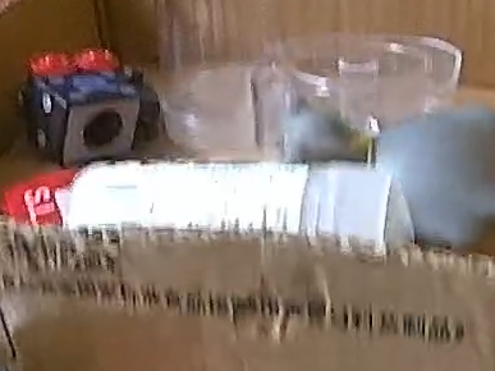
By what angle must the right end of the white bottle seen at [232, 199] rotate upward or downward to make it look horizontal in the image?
turn it 2 degrees up
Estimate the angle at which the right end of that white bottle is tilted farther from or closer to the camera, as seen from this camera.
20 degrees closer
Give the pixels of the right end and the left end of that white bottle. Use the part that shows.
[412, 209] and [53, 194]
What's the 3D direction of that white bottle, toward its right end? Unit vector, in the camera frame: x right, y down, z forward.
[0.95, 0.04, -0.31]
